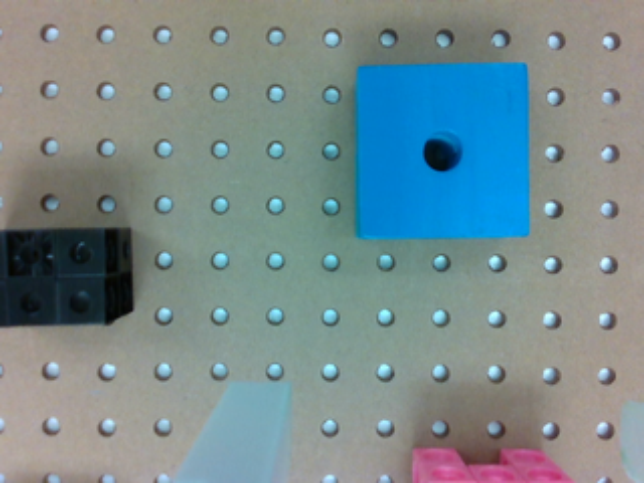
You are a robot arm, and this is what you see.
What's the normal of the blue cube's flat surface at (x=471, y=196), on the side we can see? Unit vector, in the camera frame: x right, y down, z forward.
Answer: (0.01, 0.01, -1.00)
